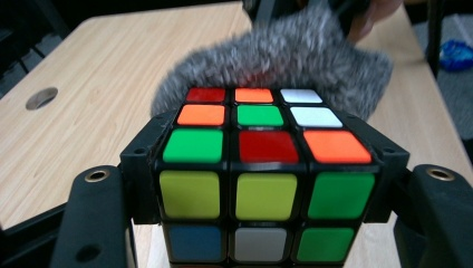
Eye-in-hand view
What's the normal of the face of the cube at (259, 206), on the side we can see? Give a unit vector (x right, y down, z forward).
x=0.00, y=0.42, z=-0.91
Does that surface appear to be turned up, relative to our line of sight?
Nope.
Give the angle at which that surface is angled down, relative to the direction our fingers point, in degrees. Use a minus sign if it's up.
8
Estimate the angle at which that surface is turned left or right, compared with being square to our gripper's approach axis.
0°.
